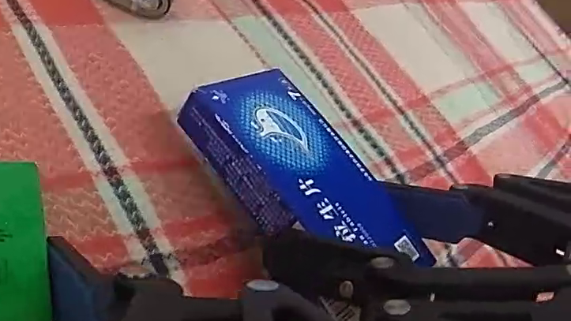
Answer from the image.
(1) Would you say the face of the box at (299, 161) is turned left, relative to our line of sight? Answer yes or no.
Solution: No.
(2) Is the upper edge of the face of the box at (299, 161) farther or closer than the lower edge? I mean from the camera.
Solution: Farther.
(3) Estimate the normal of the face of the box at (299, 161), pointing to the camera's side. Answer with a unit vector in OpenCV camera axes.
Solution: x=0.45, y=-0.65, z=-0.62
